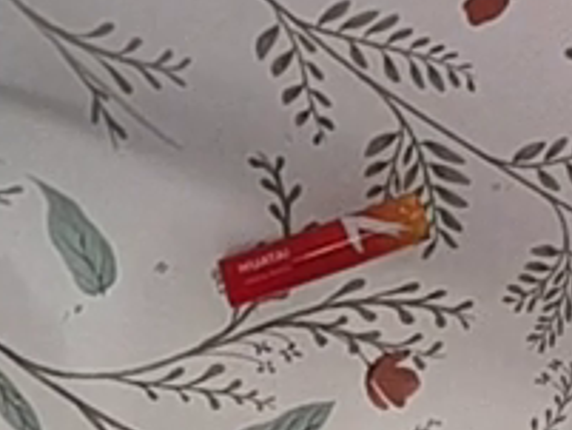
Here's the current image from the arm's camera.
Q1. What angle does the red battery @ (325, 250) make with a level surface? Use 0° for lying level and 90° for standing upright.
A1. 1°

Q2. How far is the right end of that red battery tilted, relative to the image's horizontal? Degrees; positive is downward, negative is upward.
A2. -20

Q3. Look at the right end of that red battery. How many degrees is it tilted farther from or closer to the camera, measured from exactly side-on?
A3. farther from the camera by 4°

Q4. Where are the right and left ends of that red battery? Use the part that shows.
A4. (426, 213) and (223, 286)

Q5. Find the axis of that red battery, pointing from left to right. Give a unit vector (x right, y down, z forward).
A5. x=0.95, y=-0.32, z=0.04

